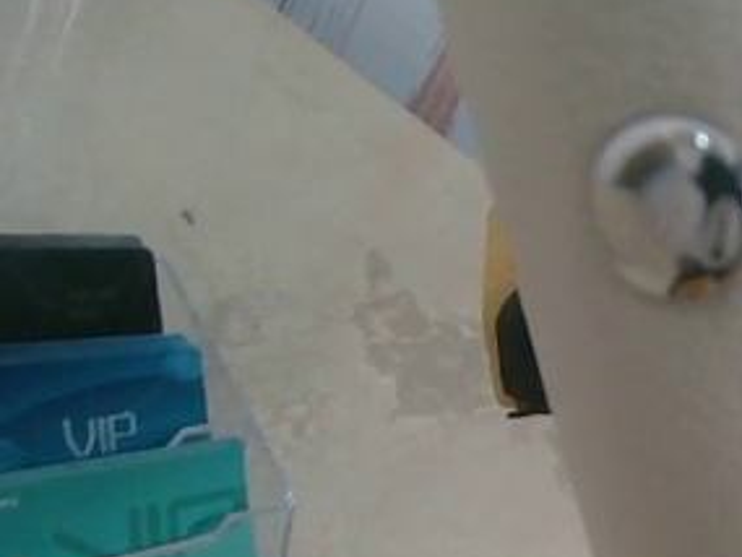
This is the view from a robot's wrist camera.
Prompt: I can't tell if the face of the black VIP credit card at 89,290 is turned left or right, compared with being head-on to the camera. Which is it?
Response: Right

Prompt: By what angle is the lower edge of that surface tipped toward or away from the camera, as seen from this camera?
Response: 7° toward

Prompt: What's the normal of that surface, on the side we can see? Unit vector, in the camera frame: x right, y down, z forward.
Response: [0.59, -0.12, -0.80]

